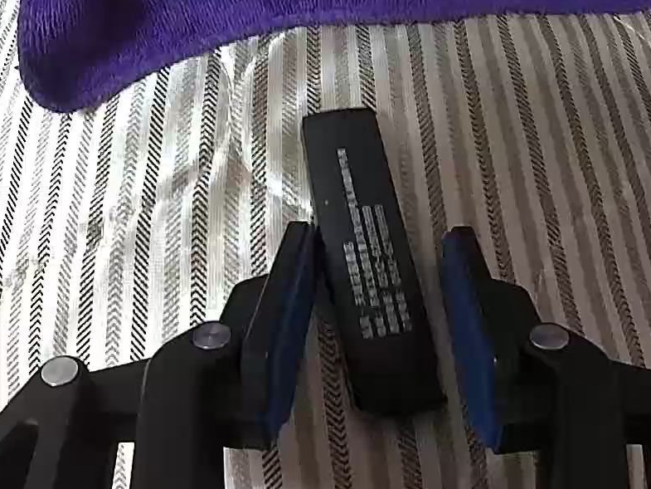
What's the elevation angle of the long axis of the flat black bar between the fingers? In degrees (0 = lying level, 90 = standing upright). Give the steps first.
Ends: lower (405, 417); upper (336, 108)
Axis, upper to lower (right, down, forward): [0.18, 0.95, -0.25]
Up: [-0.02, -0.25, -0.97]
Result: 0°.
